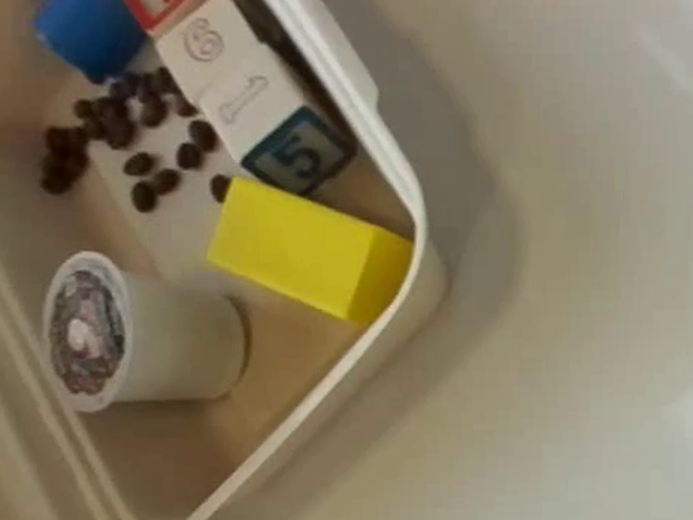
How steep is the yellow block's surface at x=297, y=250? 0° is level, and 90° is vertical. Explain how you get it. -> Normal (right, down, forward): [-0.62, -0.23, -0.75]
Up: [-0.64, -0.25, -0.73]
Result: 2°
